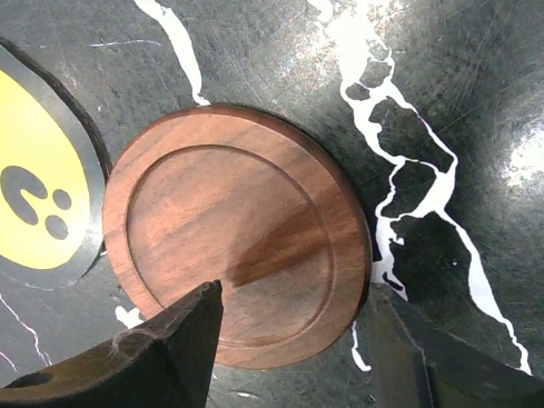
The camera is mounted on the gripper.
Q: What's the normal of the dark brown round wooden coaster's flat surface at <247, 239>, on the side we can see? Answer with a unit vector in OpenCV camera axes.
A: x=-0.32, y=0.33, z=-0.89
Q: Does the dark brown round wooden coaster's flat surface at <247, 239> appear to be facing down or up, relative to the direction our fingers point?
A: up
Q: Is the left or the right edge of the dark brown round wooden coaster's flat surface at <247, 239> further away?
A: left
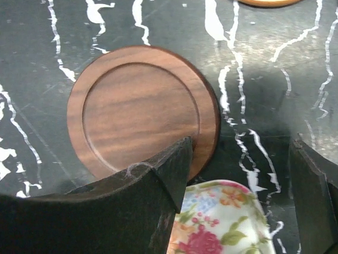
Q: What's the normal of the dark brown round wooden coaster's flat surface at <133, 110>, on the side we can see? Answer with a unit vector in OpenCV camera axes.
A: x=-0.30, y=0.19, z=-0.94
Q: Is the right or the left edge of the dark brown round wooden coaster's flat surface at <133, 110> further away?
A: left
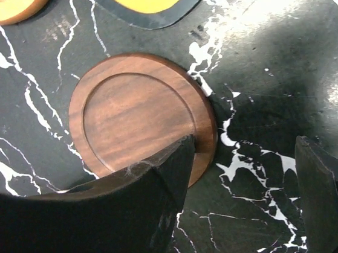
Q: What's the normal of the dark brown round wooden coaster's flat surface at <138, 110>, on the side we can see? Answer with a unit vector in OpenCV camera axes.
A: x=-0.37, y=0.29, z=-0.88
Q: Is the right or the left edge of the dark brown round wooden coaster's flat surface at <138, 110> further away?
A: left
